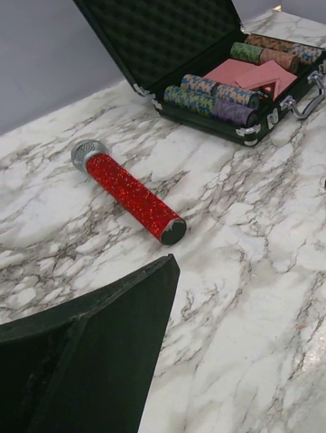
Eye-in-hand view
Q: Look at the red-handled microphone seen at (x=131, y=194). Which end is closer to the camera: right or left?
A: Right
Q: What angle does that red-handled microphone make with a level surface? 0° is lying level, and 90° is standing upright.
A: 2°
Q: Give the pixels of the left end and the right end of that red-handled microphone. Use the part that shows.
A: (x=76, y=143) and (x=179, y=239)
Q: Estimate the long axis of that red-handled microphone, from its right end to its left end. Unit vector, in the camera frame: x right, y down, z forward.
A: [-0.54, -0.52, 0.66]
